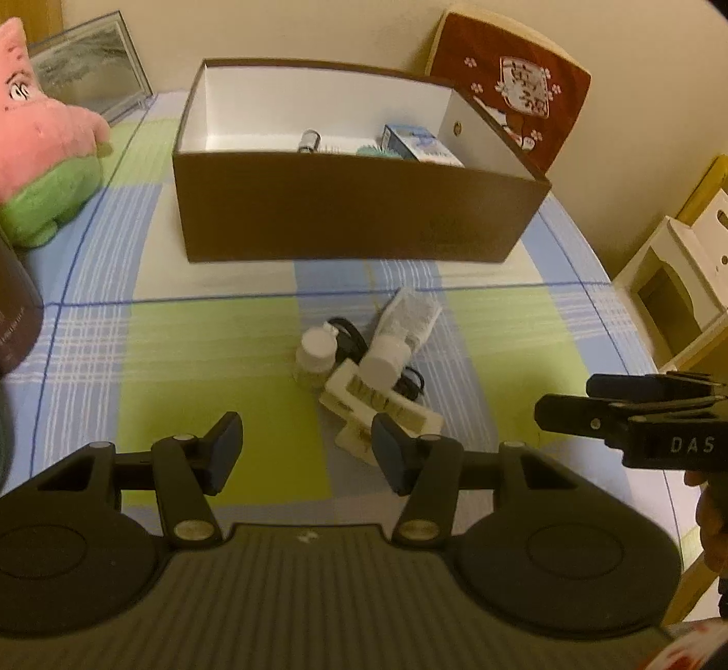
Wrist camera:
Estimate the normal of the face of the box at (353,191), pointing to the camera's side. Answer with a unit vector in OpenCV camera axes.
x=0.19, y=0.86, z=-0.48
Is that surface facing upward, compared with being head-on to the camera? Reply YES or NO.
NO
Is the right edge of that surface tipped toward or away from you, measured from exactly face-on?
Away.
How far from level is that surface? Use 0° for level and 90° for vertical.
89 degrees.
